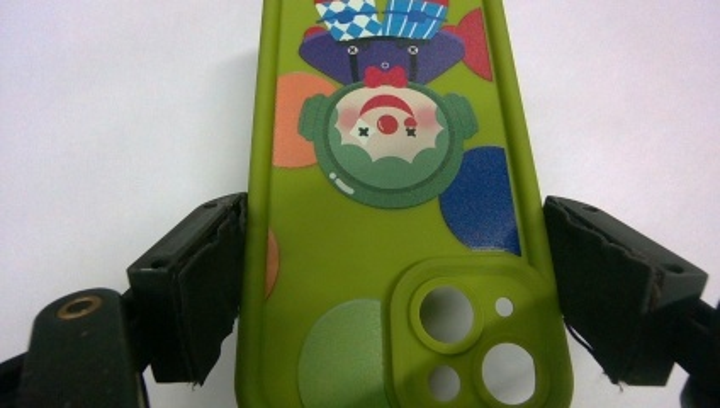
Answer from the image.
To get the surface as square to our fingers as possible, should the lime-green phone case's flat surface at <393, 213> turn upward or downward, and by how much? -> turn it 37 degrees downward
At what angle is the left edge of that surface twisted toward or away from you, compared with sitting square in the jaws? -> 1 degree toward me
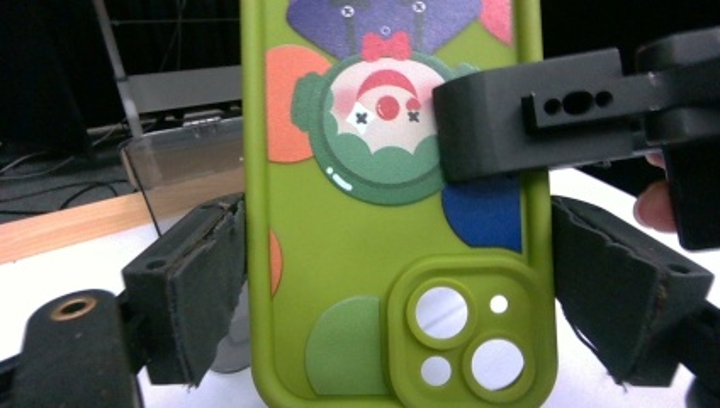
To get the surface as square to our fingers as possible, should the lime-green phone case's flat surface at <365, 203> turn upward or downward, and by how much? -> turn it 24 degrees downward
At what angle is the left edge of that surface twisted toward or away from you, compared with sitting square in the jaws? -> 1 degree away from me
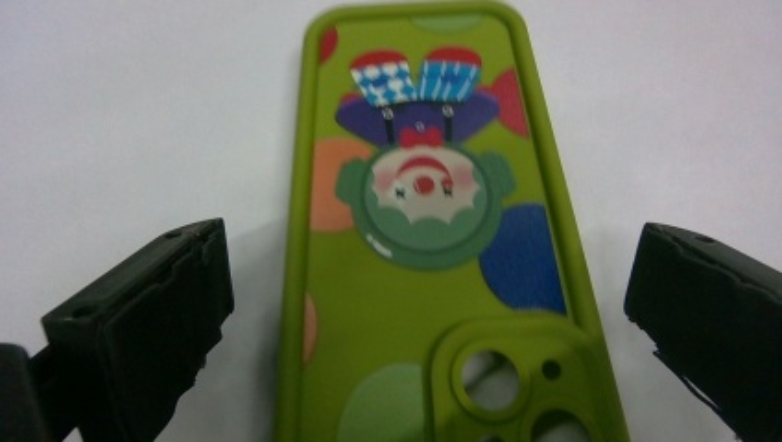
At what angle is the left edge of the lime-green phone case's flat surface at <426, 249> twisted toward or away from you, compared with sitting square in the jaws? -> 2 degrees away from me
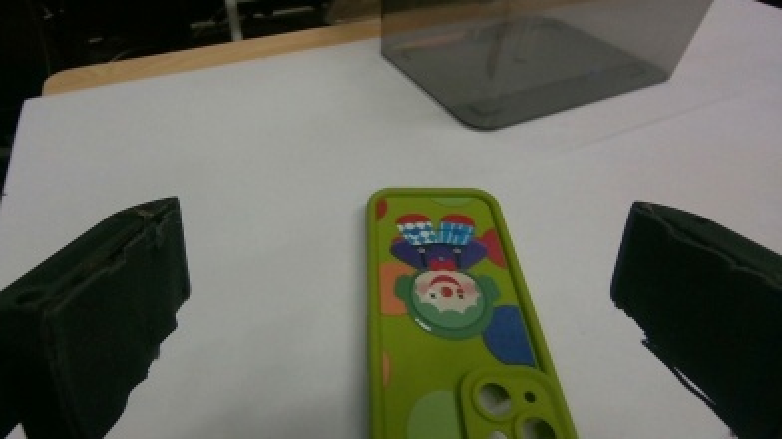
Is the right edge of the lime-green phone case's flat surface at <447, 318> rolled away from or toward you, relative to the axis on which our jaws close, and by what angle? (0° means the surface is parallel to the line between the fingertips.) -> 0 degrees
